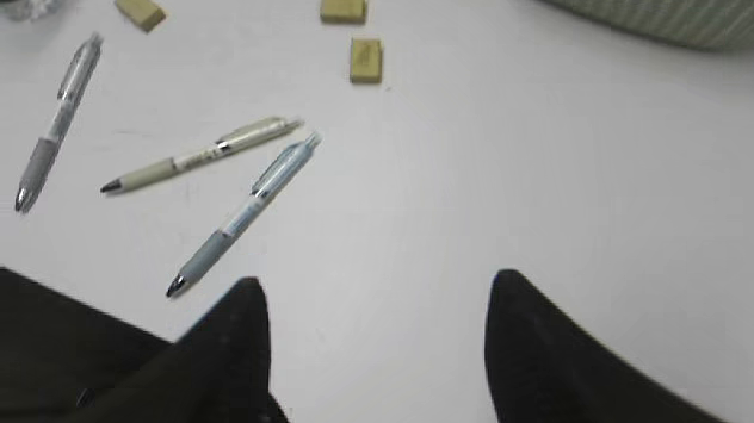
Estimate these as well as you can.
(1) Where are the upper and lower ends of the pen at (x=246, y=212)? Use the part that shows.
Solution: (x=316, y=132) and (x=170, y=298)
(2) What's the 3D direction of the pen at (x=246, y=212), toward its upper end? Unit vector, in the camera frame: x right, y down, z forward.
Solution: (0.62, -0.76, 0.18)
